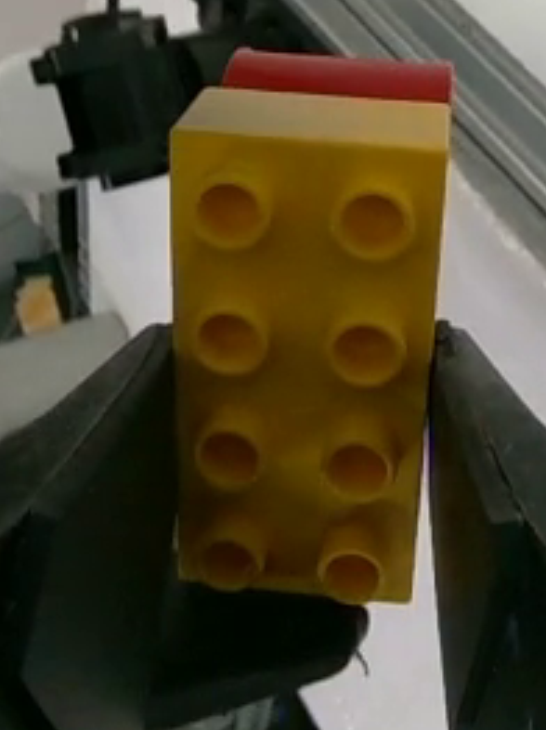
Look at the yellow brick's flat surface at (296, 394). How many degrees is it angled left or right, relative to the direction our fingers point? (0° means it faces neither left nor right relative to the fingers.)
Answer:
Left by 3°.
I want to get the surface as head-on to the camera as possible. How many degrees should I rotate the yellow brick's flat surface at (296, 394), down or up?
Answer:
Turn it up by 30°.
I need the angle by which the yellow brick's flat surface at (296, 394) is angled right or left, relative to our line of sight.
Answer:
Left by 6°.
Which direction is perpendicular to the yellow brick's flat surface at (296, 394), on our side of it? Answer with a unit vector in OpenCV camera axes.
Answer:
(-0.11, 0.48, -0.87)
